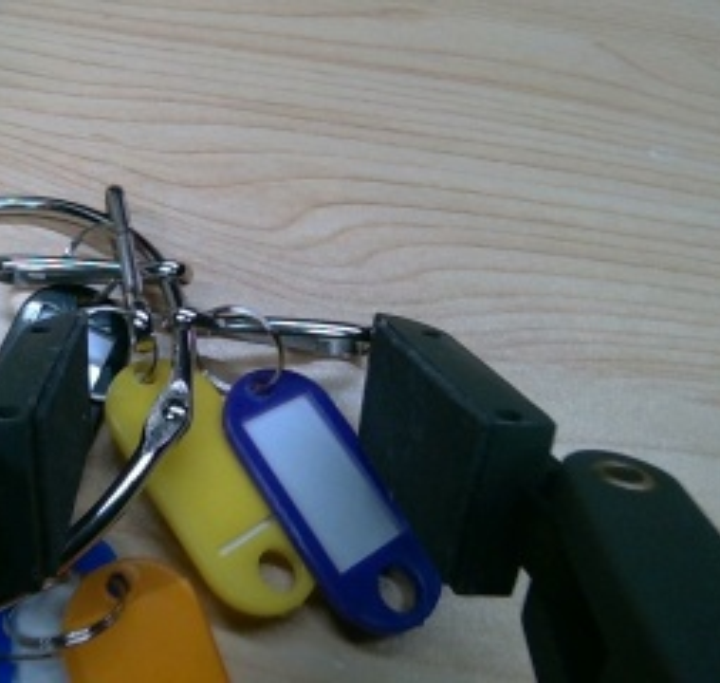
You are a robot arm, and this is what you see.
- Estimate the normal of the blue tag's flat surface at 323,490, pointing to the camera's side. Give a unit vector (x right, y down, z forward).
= [0.36, -0.53, -0.76]
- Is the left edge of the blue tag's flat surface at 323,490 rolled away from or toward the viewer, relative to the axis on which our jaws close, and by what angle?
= Toward by 7°
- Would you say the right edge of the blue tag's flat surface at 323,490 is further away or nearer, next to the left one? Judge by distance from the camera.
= Further away
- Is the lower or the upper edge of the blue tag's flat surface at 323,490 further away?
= Upper
